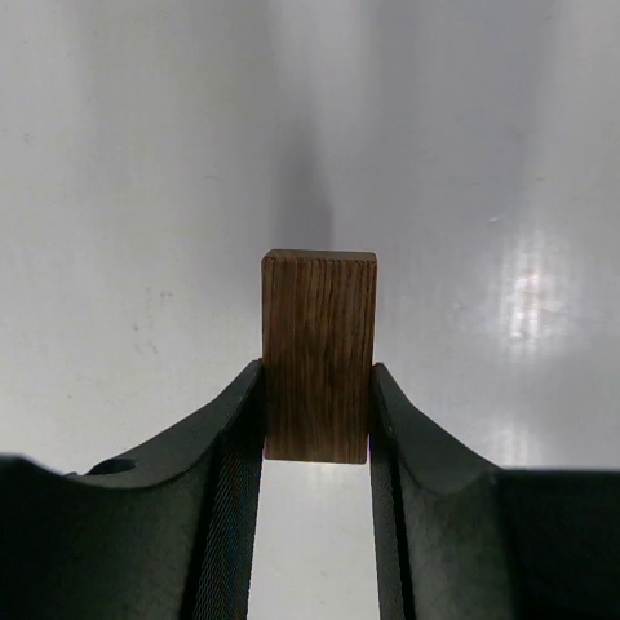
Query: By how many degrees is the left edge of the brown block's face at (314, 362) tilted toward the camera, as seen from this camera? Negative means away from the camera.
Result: -6
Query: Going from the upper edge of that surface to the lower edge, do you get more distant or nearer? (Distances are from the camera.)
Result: more distant
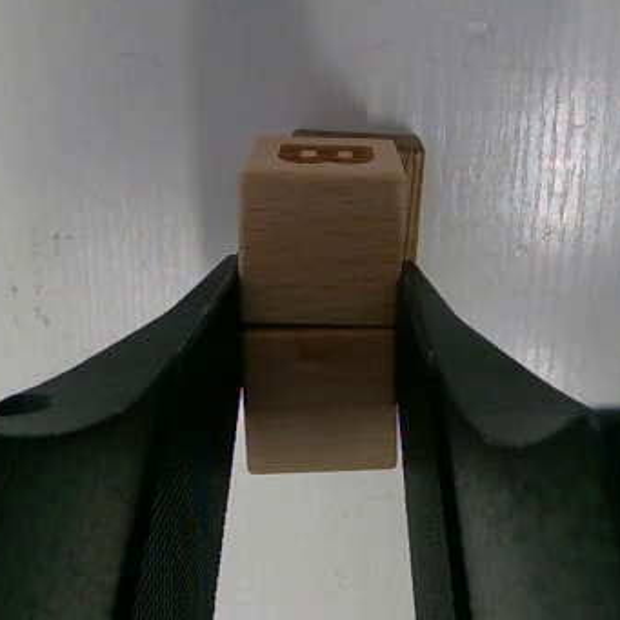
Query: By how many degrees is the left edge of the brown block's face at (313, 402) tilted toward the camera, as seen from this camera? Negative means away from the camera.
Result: 1
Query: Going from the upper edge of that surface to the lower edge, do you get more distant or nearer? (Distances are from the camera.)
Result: more distant
